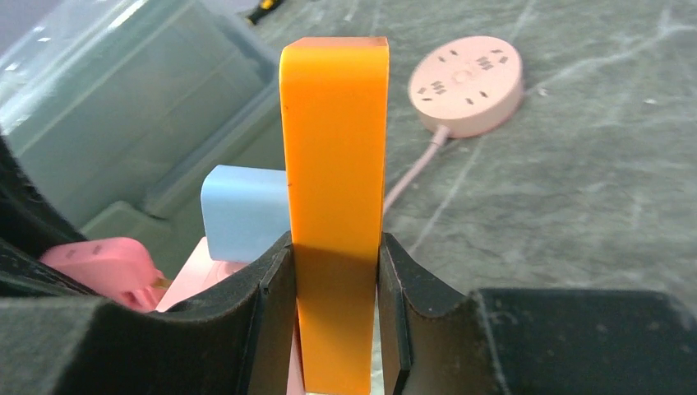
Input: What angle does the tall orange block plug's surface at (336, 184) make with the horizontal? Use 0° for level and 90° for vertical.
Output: 62 deg
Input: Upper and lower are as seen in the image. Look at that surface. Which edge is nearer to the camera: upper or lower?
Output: The upper edge
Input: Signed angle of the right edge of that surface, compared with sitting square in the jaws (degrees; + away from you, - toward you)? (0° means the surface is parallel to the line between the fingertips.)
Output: -1
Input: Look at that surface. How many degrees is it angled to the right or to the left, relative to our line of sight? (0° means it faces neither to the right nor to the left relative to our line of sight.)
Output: To the left by 5 deg
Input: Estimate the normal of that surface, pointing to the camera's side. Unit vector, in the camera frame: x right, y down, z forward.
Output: x=-0.05, y=0.49, z=-0.87
